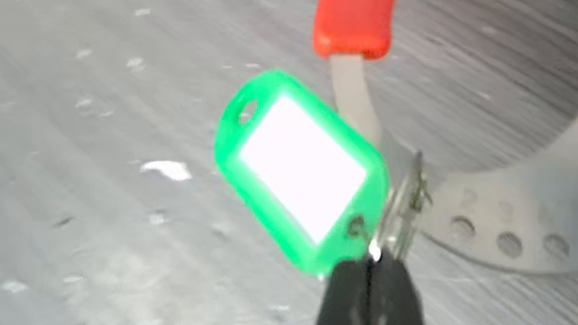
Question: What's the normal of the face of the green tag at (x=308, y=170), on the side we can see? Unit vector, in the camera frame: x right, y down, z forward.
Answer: x=-0.38, y=-0.15, z=-0.91

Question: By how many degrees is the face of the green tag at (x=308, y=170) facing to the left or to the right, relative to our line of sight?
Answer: Left by 21 degrees.

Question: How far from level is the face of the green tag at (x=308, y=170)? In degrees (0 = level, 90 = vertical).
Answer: 8 degrees.

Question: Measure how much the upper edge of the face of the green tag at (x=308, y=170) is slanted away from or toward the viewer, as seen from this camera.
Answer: Away by 8 degrees.

